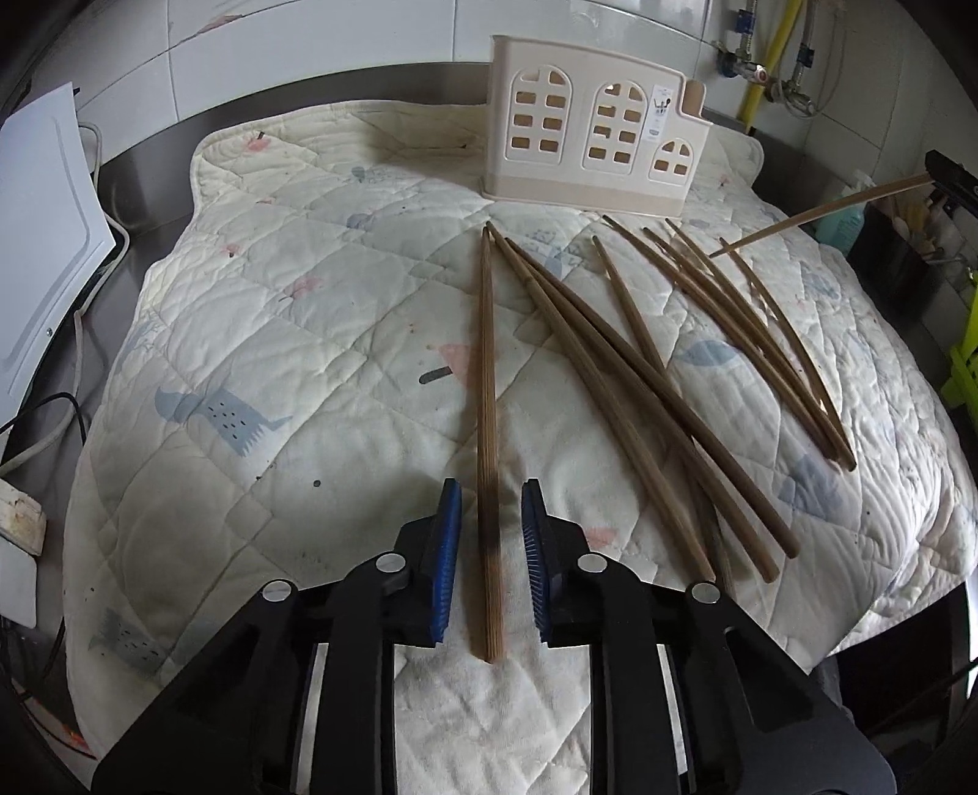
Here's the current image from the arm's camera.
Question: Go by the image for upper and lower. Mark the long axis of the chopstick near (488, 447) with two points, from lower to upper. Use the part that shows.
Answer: (492, 662) and (485, 229)

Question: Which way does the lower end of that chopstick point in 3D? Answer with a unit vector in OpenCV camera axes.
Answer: (0.01, 0.80, -0.60)

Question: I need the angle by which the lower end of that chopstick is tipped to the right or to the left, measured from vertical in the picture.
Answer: right by 1 degree

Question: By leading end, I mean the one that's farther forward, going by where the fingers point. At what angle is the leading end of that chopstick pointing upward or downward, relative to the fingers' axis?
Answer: up by 38 degrees

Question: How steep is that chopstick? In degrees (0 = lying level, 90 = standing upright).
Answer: 0 degrees

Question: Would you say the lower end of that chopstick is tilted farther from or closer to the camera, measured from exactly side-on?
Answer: closer

